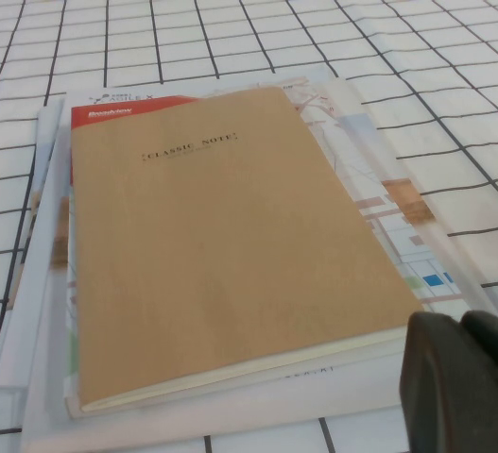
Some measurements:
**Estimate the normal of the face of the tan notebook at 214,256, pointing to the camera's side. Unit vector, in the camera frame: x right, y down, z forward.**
x=-0.07, y=-0.75, z=-0.66

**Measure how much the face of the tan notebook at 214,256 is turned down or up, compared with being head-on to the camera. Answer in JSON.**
{"direction": "up", "degrees": 46}

